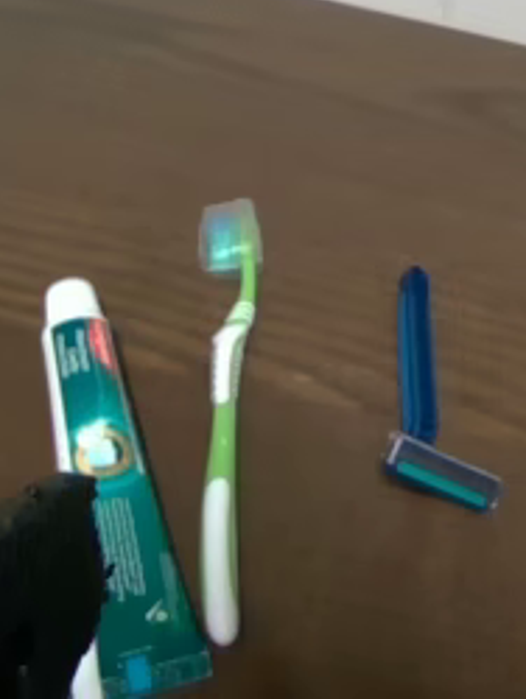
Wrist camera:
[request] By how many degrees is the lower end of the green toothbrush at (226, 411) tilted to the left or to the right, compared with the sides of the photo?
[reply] 3° left
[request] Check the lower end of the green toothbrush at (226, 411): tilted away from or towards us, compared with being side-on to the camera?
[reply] Towards
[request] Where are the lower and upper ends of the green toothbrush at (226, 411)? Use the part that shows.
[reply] (213, 645) and (239, 199)
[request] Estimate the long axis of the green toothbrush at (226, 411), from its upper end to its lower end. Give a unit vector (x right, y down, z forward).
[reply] x=0.00, y=0.70, z=-0.72
